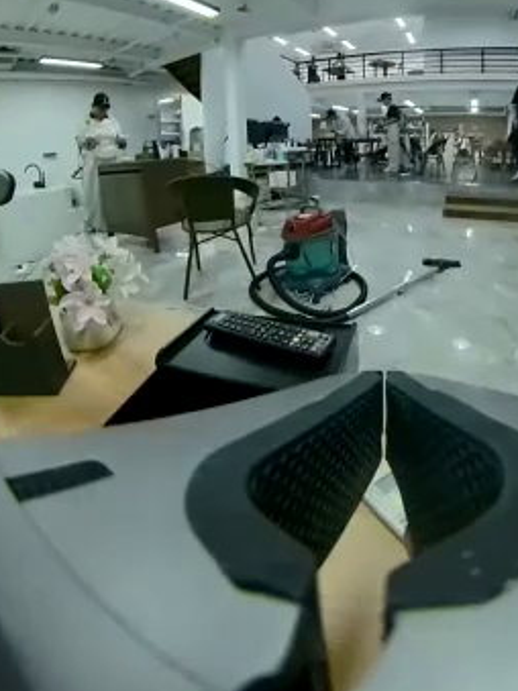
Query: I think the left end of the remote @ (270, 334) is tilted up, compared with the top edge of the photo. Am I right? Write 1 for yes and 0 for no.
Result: 1
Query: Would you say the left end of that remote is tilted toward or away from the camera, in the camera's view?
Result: Away from the camera
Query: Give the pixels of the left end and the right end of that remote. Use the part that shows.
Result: (208, 317) and (332, 349)
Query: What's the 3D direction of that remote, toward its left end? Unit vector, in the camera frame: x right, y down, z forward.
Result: [-0.80, -0.23, 0.56]
